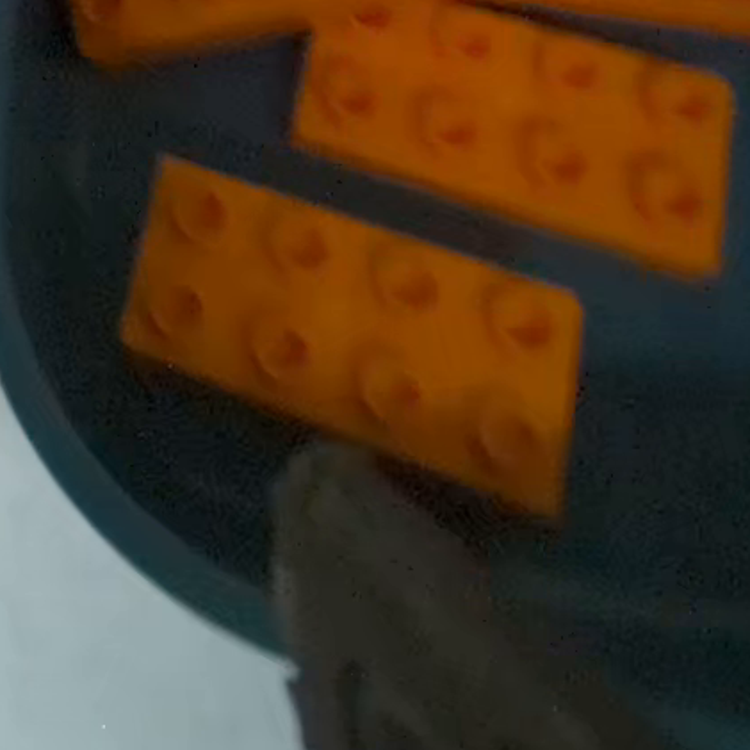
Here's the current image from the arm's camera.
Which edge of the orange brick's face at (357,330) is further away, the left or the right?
The right edge
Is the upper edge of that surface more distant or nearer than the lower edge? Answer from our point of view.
More distant
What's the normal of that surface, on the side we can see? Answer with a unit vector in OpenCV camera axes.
x=0.19, y=-0.16, z=-0.97
